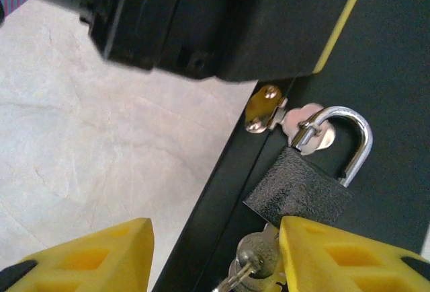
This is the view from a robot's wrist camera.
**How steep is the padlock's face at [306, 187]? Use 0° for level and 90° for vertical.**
4 degrees

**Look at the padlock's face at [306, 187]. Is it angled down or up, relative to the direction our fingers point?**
Up

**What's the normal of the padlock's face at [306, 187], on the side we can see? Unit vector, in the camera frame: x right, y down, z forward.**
x=-0.08, y=-0.15, z=-0.99

